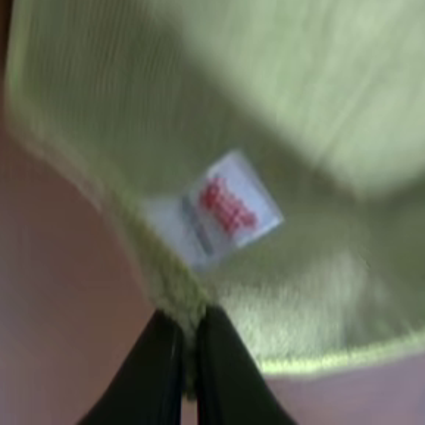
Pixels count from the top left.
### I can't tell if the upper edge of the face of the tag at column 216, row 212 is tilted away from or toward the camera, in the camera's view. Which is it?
toward the camera

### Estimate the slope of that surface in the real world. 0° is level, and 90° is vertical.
8 degrees

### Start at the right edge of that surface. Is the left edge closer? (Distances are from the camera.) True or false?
true

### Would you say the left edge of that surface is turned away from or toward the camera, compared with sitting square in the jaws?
toward the camera

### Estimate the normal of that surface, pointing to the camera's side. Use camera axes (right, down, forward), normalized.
[0.61, 0.20, -0.77]

